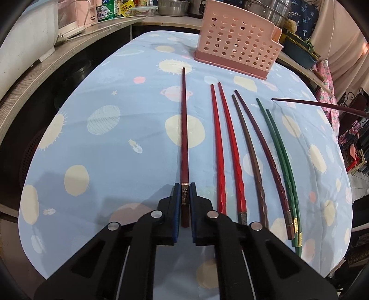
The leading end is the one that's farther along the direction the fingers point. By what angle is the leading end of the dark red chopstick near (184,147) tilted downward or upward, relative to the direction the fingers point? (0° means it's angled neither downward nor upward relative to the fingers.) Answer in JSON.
{"direction": "up", "degrees": 45}
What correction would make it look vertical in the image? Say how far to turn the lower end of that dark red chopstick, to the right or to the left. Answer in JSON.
{"turn": "left", "degrees": 1}
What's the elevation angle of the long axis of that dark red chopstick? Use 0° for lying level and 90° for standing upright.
1°
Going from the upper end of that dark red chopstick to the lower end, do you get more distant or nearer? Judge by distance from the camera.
Nearer
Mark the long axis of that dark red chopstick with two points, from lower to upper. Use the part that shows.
(185,227) and (183,67)
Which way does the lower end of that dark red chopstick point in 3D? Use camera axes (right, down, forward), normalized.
x=0.01, y=0.87, z=-0.49
